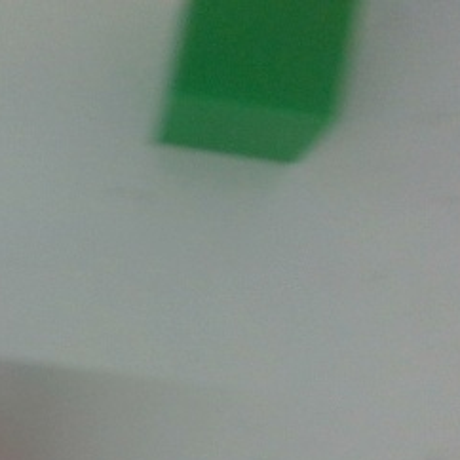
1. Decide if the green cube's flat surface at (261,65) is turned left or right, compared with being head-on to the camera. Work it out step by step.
Normal (right, down, forward): x=0.15, y=-0.01, z=-0.99
Result: Right
